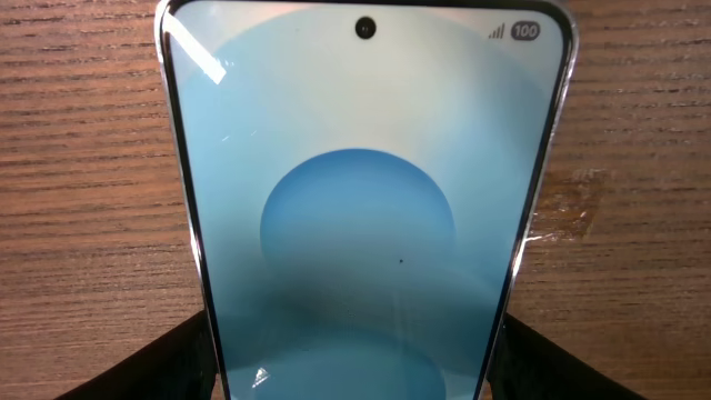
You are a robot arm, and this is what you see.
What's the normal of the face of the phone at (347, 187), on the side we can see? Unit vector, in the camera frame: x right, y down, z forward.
[0.00, 0.35, -0.94]
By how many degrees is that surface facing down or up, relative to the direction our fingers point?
up by 5°
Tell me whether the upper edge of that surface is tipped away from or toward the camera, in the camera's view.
toward
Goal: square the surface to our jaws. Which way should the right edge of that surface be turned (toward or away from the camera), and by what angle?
0°
